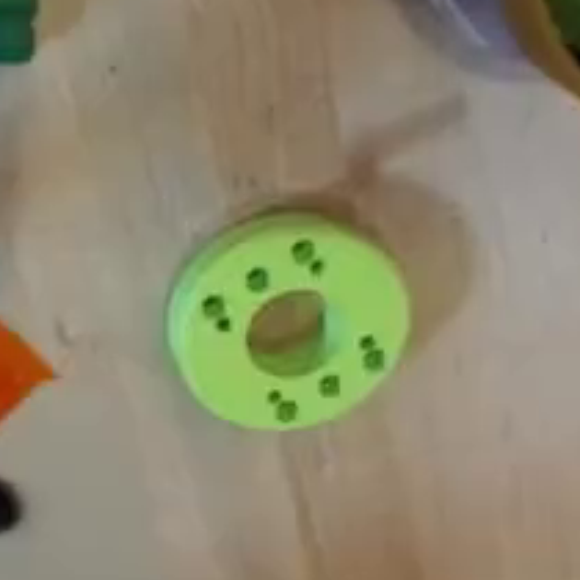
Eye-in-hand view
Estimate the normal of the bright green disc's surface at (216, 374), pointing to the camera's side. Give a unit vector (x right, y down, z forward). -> (0.35, 0.37, -0.86)
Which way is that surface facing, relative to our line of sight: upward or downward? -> Down.
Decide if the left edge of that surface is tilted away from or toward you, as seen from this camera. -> Toward.
